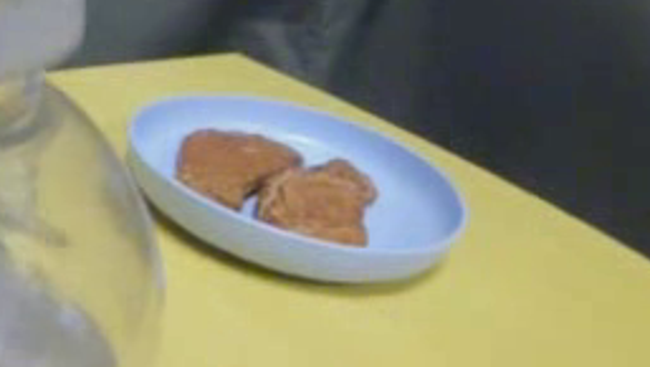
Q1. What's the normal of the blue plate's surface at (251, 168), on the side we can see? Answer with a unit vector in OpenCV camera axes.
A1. x=0.33, y=-0.85, z=-0.40

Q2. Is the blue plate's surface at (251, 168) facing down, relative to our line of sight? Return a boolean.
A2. false

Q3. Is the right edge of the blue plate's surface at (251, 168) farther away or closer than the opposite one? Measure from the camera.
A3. farther away

